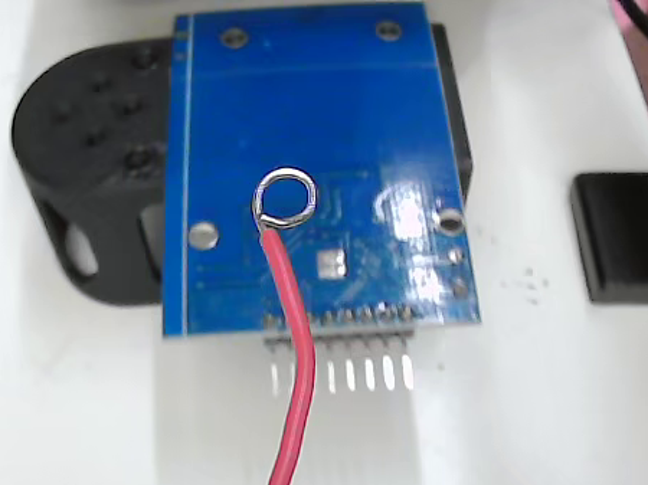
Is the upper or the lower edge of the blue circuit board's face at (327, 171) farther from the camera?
upper
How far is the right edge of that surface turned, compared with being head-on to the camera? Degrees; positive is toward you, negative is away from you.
0
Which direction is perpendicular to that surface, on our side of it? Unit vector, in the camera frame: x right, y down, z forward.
x=0.00, y=-0.54, z=-0.84
